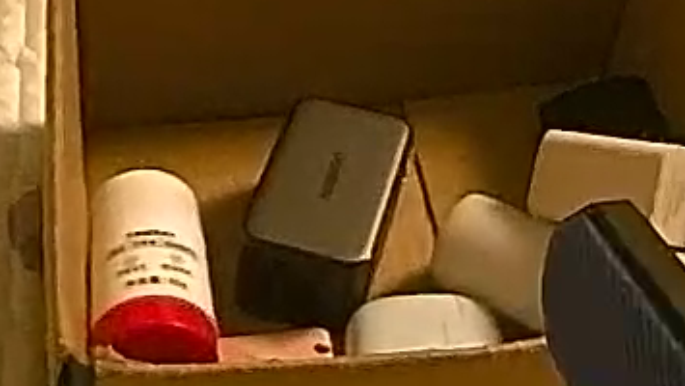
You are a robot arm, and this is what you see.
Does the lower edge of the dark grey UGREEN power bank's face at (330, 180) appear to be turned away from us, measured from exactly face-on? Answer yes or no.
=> no
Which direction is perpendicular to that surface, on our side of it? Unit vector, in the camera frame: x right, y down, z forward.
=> [0.14, -0.62, -0.77]
